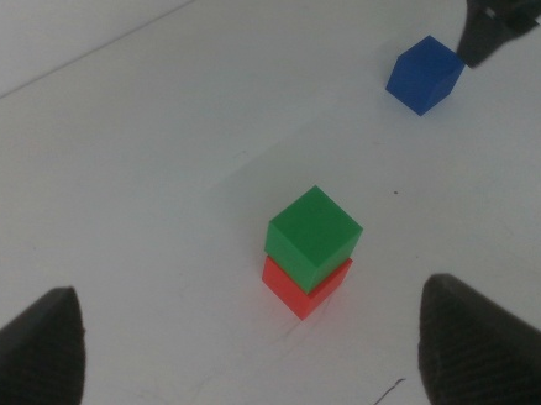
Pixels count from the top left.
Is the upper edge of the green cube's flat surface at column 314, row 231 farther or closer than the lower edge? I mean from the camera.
Farther
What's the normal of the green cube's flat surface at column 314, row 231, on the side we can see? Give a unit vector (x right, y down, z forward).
(0.02, -0.39, -0.92)
